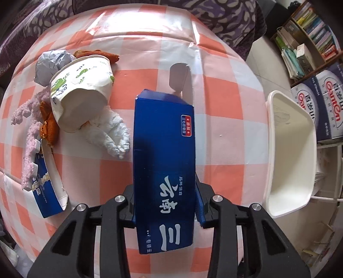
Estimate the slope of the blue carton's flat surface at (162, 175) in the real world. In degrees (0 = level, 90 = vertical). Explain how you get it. Normal (right, down, forward): x=0.35, y=-0.12, z=-0.93
Up: x=0.12, y=-0.13, z=-0.98
Result: 14°
